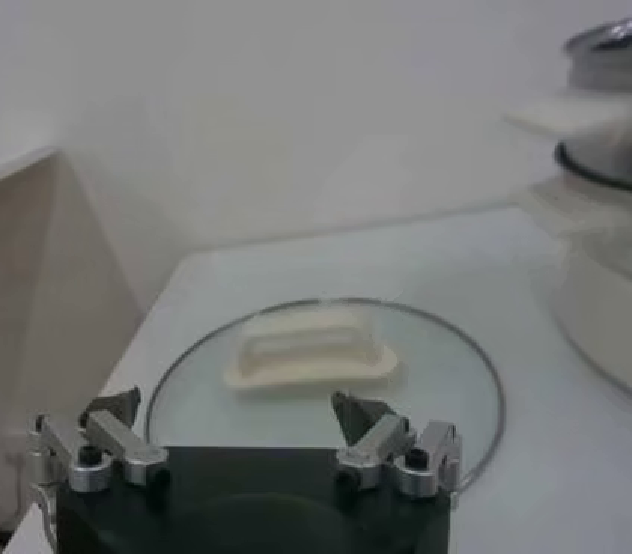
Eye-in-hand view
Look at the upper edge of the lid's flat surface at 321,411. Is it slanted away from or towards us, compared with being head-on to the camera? Away
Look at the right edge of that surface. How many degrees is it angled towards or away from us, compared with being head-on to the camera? 11 degrees towards
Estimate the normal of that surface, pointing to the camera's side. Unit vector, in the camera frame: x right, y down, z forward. (-0.15, -0.87, -0.47)
